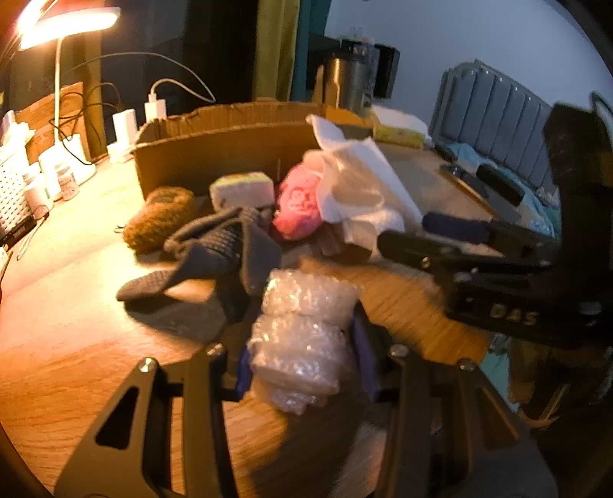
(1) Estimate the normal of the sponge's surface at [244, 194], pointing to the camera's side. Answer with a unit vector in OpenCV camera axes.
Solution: x=0.30, y=0.35, z=-0.89
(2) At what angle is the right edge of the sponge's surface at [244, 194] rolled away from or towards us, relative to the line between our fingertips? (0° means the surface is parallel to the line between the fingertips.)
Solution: away from us by 16°
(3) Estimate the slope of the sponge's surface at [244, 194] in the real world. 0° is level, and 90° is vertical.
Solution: 66°
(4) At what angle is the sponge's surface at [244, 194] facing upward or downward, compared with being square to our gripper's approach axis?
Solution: downward by 5°
